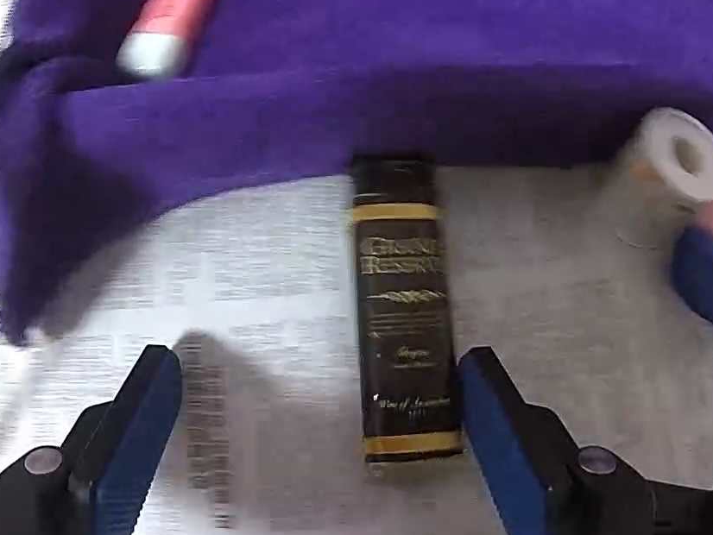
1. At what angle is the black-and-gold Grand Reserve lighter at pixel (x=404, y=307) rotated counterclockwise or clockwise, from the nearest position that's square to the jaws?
2 degrees CCW.
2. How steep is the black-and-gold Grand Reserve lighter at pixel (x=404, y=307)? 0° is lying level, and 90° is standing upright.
3 degrees.
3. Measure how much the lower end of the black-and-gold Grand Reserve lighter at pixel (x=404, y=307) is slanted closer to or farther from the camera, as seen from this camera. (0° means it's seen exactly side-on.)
17 degrees closer.
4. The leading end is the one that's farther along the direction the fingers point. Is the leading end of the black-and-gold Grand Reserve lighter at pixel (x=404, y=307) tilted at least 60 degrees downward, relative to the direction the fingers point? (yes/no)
No.
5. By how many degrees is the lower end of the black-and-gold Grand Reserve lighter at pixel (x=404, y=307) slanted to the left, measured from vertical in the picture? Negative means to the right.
-5
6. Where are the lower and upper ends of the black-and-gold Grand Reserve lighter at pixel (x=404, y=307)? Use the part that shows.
(x=415, y=459) and (x=389, y=155)
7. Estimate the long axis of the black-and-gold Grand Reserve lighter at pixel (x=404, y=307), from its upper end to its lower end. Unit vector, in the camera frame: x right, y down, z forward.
x=0.06, y=0.93, z=-0.35
